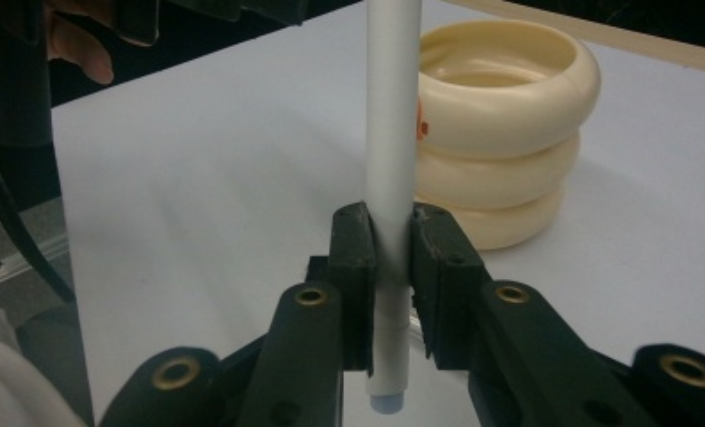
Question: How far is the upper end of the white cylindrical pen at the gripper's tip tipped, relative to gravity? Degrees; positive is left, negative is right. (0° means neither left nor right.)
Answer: -5

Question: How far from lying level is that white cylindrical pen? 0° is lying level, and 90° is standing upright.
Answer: 63°

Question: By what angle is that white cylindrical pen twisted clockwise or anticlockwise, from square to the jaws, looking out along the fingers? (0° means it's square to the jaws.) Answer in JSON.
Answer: {"direction": "anticlockwise", "degrees": 2}

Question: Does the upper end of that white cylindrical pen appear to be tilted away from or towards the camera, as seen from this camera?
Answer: towards

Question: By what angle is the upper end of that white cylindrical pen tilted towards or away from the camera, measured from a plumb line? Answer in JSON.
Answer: {"direction": "away", "degrees": 27}

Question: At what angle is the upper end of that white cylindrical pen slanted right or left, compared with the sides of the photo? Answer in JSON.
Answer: {"direction": "none", "degrees": 0}

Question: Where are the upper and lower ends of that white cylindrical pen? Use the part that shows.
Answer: <392, 0> and <389, 412>

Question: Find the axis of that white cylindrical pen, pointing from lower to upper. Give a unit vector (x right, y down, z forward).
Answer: x=-0.03, y=-0.95, z=-0.32

